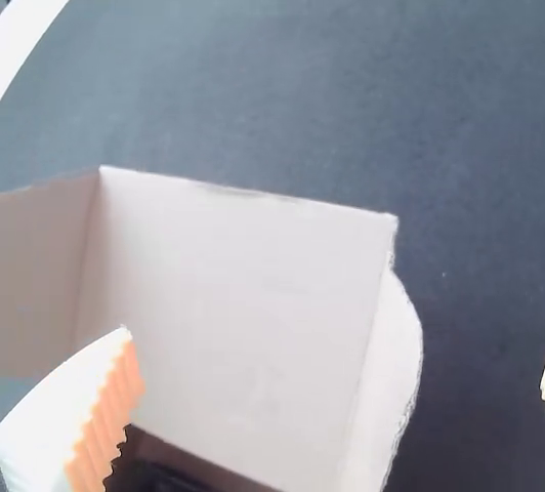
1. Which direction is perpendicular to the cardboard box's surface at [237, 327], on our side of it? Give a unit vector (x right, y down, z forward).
(-0.39, -0.07, -0.92)
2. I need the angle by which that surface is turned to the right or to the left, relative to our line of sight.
left by 27 degrees
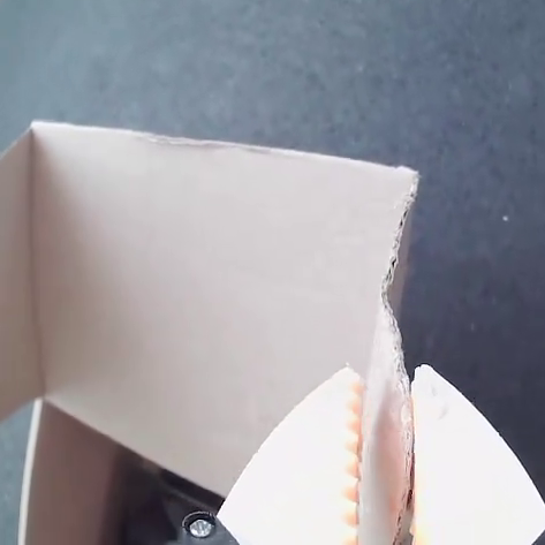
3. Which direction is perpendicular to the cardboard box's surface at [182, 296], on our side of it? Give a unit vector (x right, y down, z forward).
(-0.48, 0.18, -0.86)
